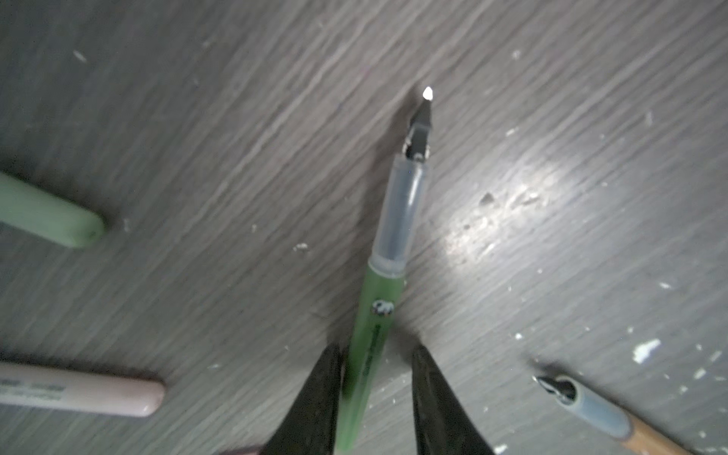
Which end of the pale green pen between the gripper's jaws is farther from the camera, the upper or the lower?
The lower end.
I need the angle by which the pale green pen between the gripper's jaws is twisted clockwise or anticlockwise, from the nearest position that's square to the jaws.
13° clockwise.
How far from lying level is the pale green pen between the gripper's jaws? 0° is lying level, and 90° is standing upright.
2°.
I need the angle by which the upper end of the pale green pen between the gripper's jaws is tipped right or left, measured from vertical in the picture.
15° right.
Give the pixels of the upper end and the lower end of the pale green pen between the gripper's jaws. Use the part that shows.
column 433, row 88 and column 339, row 449
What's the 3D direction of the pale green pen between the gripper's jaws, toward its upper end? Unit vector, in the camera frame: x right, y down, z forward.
(0.21, -0.91, -0.35)
